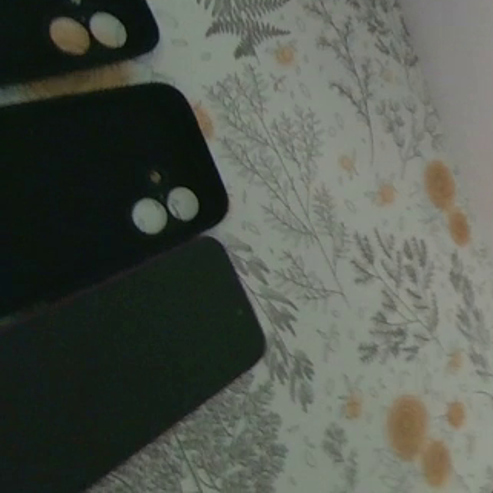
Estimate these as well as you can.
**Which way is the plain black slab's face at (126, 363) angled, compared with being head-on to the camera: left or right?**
right

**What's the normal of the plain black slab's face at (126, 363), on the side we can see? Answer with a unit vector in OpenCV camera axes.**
x=0.62, y=-0.16, z=-0.77

